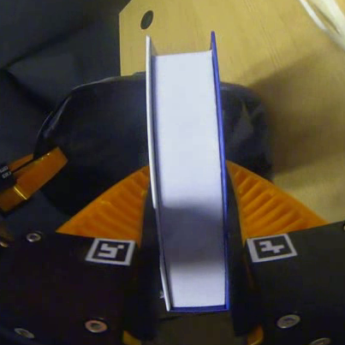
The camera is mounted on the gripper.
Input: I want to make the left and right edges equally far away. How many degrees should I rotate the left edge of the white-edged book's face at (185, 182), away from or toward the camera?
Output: Turn it 4° toward the camera.
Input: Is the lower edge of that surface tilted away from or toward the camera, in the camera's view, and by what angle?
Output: 7° away.
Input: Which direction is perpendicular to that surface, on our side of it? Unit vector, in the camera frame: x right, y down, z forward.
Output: x=-0.12, y=0.08, z=-0.99
